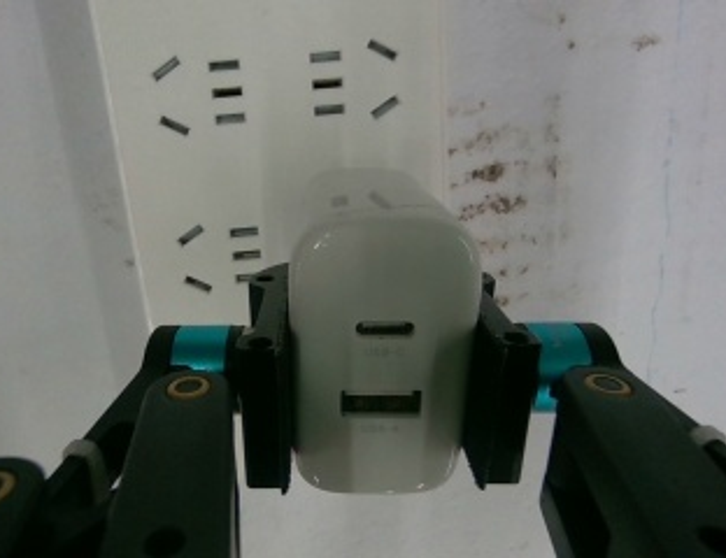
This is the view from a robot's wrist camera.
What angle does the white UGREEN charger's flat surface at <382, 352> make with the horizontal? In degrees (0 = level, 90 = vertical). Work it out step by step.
Normal (right, down, forward): (0.10, 0.30, -0.95)
Up: (0.13, 0.27, -0.95)
Result: 3 degrees
